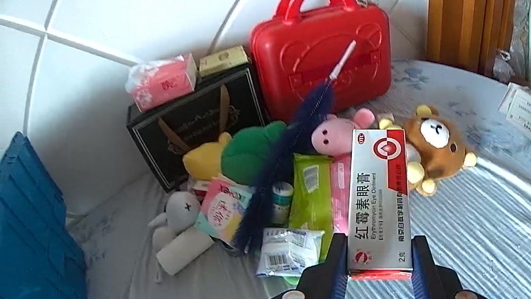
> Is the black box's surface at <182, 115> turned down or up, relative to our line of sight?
Down.
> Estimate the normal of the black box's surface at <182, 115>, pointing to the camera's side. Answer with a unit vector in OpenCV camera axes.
x=0.33, y=0.50, z=-0.80
